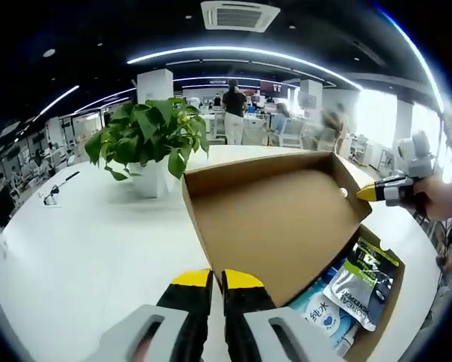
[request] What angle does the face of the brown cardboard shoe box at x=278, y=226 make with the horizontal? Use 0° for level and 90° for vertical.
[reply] 23 deg
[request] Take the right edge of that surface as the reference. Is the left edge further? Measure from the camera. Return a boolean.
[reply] False
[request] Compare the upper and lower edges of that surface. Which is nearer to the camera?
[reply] Lower
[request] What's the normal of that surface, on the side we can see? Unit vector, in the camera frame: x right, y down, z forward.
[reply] (0.16, -0.65, -0.75)
